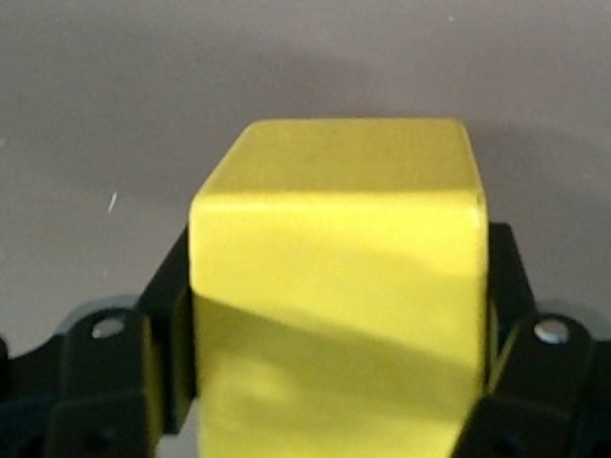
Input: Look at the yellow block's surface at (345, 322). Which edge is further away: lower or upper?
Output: the lower edge
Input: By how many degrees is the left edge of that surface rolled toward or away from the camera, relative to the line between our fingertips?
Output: away from the camera by 1°
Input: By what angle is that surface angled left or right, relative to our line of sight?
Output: left by 5°
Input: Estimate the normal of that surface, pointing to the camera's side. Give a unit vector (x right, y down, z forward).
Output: [-0.12, 0.34, -0.93]
